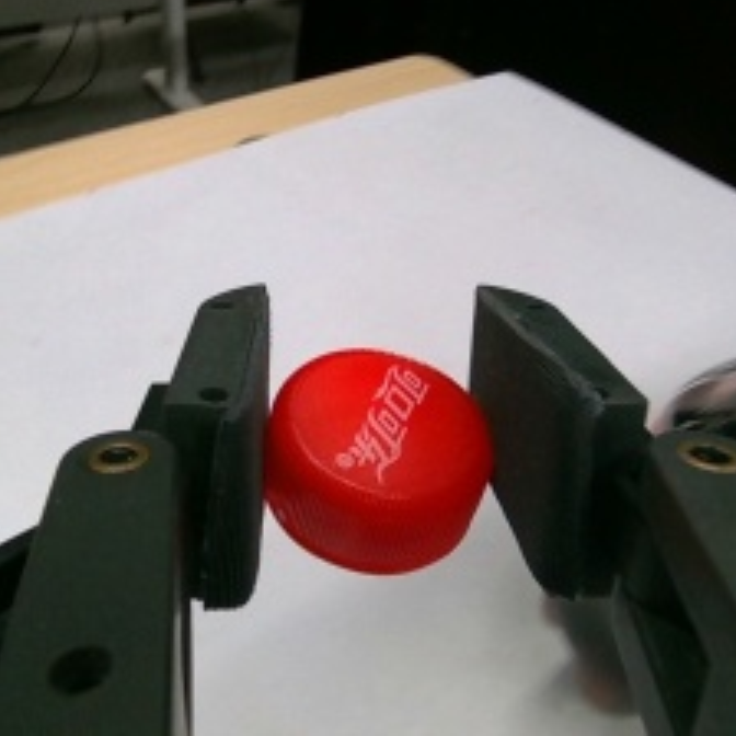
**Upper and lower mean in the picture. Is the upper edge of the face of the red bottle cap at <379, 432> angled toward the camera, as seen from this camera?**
no

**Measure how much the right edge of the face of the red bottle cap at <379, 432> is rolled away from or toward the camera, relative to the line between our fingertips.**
9° away

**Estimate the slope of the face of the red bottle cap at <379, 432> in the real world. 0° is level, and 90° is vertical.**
4°

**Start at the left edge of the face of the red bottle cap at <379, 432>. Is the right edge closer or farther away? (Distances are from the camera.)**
farther away

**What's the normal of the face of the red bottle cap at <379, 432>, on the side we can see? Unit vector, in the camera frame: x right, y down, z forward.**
x=0.20, y=-0.68, z=-0.70

